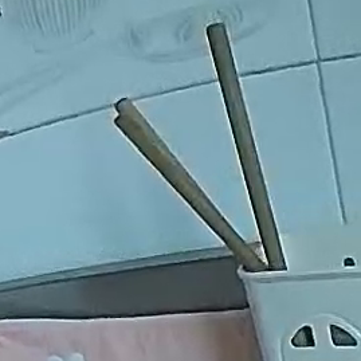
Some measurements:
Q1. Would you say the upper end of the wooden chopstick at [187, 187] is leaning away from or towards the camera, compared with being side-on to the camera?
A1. towards

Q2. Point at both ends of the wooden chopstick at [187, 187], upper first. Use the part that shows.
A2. [115, 104] and [258, 272]

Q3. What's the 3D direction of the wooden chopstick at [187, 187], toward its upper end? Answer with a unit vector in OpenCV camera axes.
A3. (-0.63, -0.75, -0.21)

